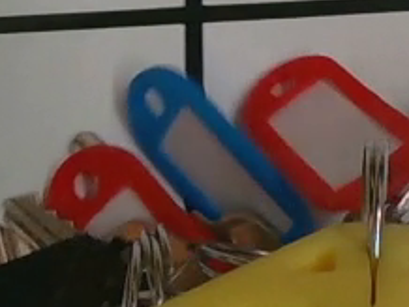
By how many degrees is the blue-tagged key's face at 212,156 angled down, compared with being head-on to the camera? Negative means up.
-8
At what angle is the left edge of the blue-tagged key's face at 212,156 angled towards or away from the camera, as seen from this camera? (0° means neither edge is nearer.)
away by 6 degrees
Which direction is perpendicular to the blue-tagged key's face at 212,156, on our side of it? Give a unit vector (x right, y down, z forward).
(-0.12, -0.15, -0.98)
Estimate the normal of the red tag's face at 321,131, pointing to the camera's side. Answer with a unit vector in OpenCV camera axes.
(-0.11, -0.17, -0.98)
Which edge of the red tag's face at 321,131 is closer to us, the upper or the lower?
lower
